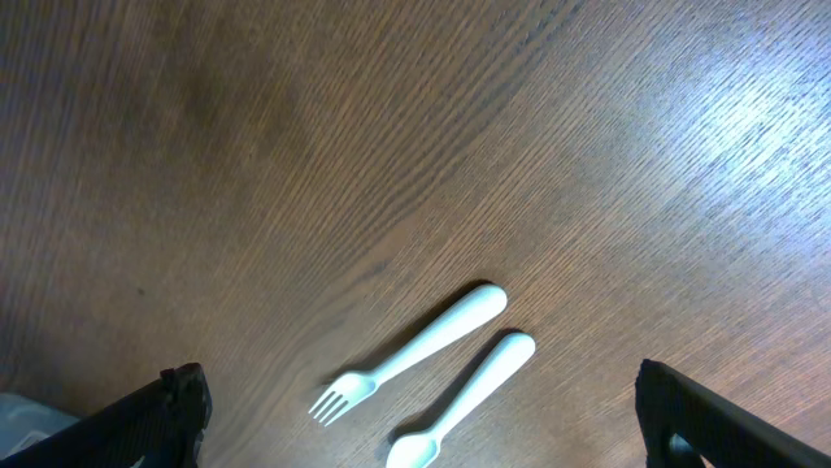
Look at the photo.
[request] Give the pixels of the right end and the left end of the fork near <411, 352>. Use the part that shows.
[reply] <504, 292> and <312, 417>
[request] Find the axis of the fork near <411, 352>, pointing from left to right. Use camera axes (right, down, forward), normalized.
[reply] x=0.73, y=-0.58, z=-0.36
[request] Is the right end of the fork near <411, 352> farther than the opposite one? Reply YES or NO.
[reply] NO
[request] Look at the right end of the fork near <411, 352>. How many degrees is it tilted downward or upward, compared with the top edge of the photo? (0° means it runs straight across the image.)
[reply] 33° upward
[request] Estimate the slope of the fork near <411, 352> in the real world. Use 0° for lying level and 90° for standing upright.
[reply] 1°
